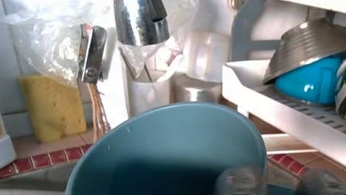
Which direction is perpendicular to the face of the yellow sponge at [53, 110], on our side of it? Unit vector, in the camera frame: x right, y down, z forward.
(0.43, 0.26, -0.87)
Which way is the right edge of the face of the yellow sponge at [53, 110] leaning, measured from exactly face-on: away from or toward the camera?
away
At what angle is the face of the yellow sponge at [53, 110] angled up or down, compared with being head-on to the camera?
17° down
